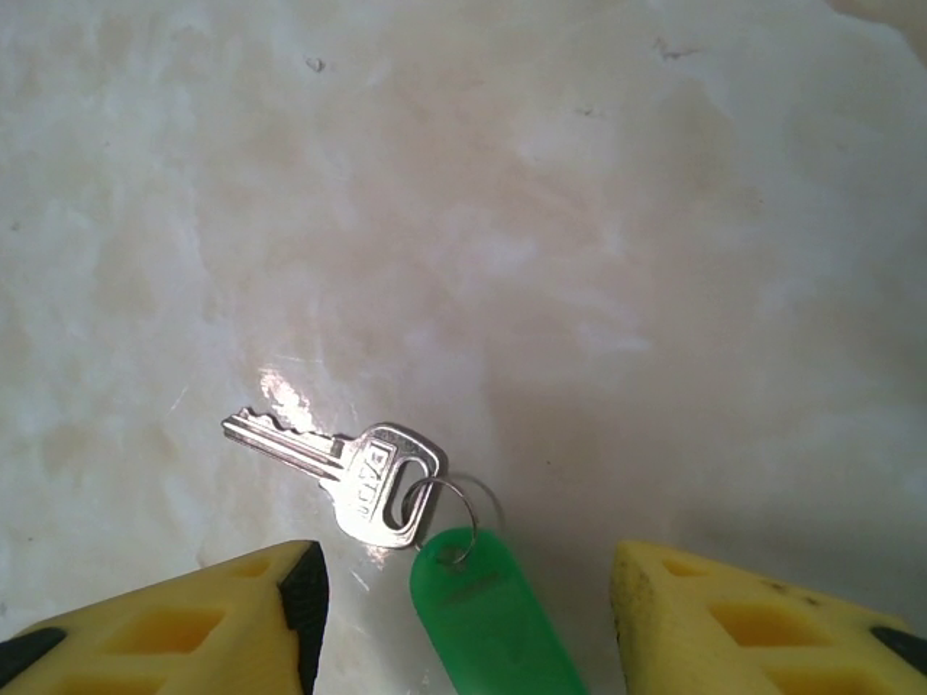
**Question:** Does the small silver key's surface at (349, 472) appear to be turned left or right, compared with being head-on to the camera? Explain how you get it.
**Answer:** Normal (right, down, forward): [-0.23, -0.14, -0.96]
Result: Left

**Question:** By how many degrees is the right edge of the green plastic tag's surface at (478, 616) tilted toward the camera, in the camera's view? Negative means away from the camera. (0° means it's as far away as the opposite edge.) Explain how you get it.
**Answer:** Normal (right, down, forward): [-0.16, -0.36, -0.92]
Result: 8

